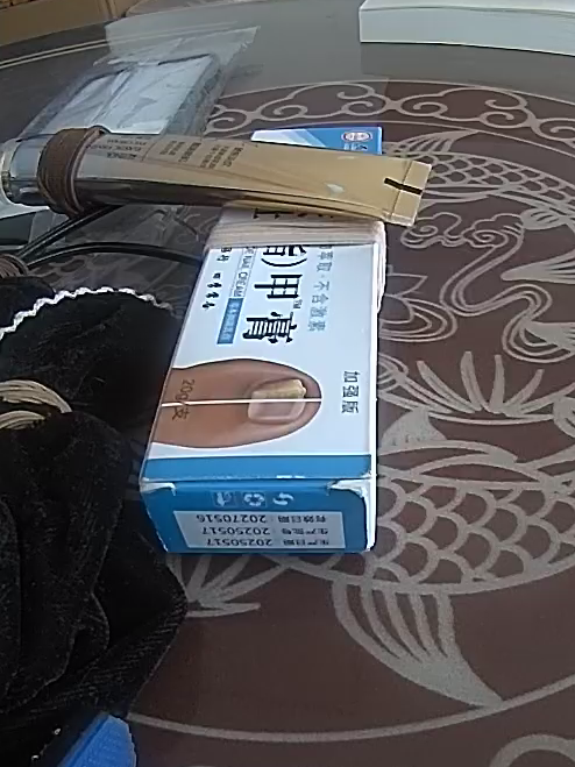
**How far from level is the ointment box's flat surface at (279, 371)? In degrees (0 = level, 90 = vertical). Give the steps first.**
Normal (right, down, forward): [-0.10, -0.73, -0.68]
Up: [-0.15, -0.72, -0.68]
Result: 3 deg

